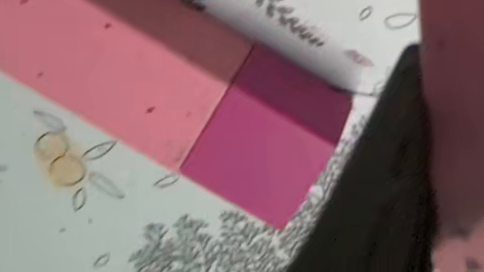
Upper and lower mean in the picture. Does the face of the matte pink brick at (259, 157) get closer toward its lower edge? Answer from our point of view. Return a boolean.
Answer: false
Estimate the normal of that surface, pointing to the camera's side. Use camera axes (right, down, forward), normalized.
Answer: (-0.36, 0.64, -0.68)
